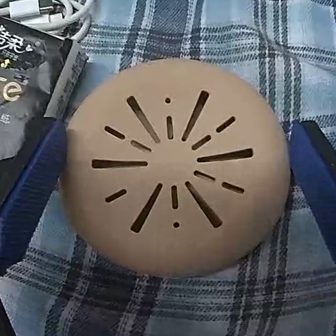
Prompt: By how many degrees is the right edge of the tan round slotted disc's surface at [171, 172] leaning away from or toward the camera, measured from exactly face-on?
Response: 3° toward the camera.

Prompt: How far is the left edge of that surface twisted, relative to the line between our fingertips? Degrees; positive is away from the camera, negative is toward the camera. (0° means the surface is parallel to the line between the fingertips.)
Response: 3

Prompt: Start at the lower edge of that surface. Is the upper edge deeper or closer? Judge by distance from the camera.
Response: Deeper.

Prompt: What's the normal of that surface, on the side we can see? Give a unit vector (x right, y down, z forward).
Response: (-0.06, -0.16, -0.99)

